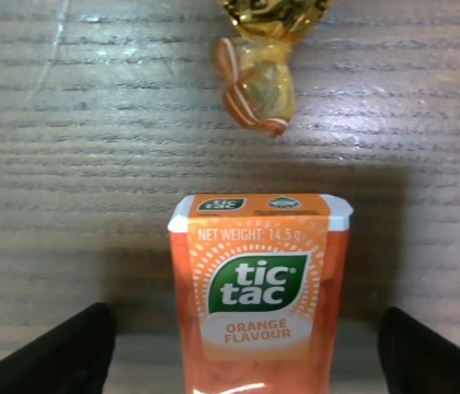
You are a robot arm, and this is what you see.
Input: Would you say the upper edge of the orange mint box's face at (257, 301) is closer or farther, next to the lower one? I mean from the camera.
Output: Closer.
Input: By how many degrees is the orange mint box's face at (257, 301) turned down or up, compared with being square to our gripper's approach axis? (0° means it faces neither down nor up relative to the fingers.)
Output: Up by 6 degrees.
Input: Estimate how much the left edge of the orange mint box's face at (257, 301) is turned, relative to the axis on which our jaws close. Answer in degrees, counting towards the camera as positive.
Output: 5
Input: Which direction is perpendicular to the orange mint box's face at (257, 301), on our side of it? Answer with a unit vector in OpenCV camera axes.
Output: (0.00, 0.34, -0.94)
